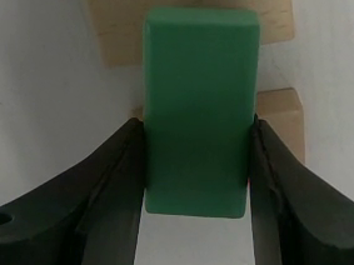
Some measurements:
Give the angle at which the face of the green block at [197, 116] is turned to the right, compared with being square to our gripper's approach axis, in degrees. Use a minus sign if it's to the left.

0

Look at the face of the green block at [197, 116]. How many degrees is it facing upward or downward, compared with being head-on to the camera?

down by 24 degrees

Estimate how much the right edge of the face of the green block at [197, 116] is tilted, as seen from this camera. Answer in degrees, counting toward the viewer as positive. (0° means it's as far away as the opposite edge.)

3

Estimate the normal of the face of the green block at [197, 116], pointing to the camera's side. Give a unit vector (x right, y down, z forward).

(-0.08, 0.44, -0.89)

